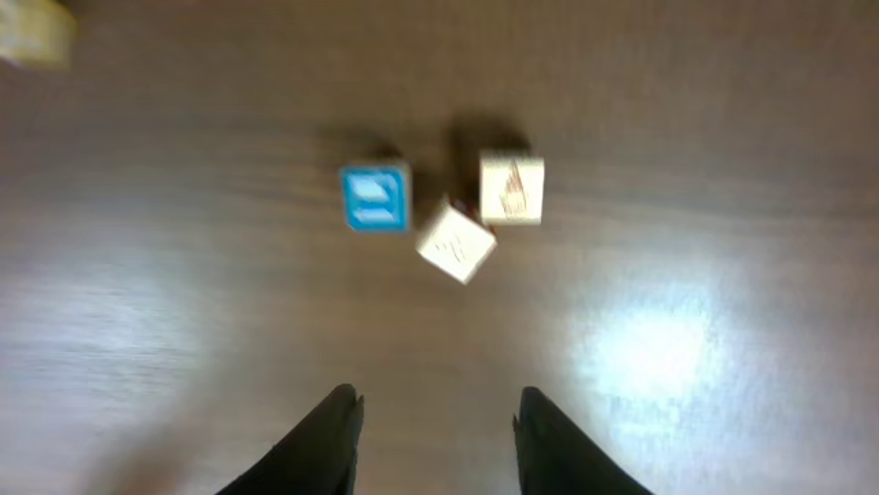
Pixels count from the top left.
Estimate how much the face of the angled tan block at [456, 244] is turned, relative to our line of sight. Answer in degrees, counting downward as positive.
22
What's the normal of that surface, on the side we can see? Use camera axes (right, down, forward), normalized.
x=-0.08, y=0.38, z=-0.92
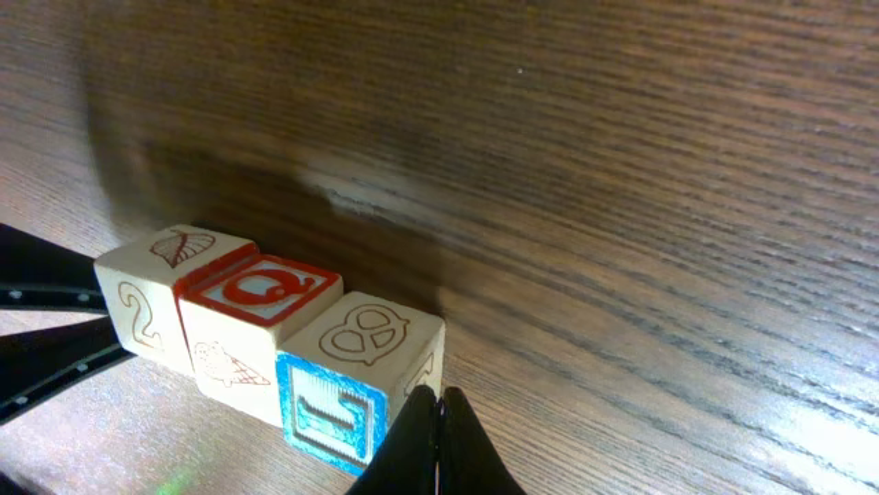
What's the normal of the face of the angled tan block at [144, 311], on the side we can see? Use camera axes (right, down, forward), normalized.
x=-0.39, y=0.35, z=-0.85
